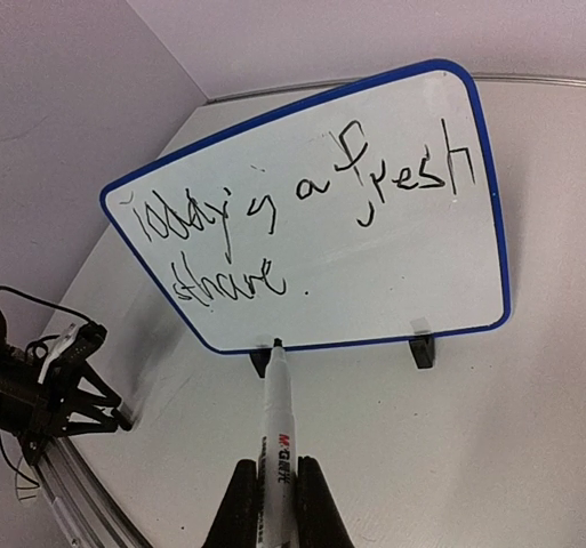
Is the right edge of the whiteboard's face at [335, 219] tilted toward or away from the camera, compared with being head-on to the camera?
Toward.
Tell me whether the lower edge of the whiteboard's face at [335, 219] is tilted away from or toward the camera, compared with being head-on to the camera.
Away.
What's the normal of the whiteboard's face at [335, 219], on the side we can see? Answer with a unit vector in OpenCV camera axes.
[-0.26, 0.64, -0.72]
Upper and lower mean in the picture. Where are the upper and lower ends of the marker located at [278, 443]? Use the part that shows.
[279, 339] and [278, 547]
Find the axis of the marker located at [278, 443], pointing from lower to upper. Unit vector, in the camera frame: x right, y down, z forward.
[-0.03, -0.43, 0.90]
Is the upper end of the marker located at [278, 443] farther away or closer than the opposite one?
Farther away.
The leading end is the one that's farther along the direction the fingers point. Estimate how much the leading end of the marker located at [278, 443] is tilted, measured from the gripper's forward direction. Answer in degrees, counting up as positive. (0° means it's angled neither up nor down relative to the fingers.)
0
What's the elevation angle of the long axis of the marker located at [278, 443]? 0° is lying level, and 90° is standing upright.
25°.
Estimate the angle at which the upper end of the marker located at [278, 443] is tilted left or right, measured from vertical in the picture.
0°.
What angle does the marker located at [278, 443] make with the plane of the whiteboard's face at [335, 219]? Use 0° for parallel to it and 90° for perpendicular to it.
67°.
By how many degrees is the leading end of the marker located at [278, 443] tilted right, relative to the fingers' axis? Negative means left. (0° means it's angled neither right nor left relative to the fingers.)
0
